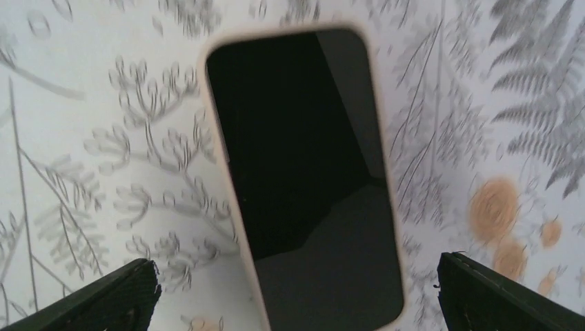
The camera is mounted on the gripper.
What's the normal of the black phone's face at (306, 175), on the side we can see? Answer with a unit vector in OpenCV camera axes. (0.30, 0.12, -0.95)
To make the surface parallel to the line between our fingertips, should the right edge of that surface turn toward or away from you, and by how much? Turn it toward me by 20°
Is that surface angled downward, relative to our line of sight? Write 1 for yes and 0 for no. 1
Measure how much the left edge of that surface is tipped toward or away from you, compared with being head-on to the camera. Toward me by 20°
